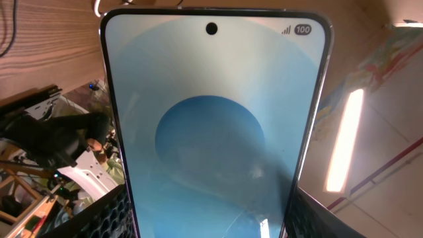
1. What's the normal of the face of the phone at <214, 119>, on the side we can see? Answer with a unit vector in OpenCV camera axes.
(-0.05, 0.40, -0.92)
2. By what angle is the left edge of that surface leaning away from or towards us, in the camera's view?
2° away from us
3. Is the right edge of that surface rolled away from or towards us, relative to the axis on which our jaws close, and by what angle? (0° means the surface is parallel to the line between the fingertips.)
3° towards us
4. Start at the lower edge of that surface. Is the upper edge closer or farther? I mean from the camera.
closer
